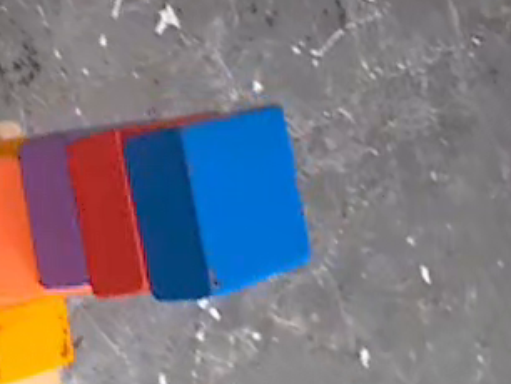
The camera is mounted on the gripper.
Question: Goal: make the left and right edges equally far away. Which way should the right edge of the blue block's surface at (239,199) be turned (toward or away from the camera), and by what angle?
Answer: turn it 44° toward the camera

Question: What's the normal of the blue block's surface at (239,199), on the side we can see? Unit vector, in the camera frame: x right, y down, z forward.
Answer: (0.71, -0.10, -0.70)

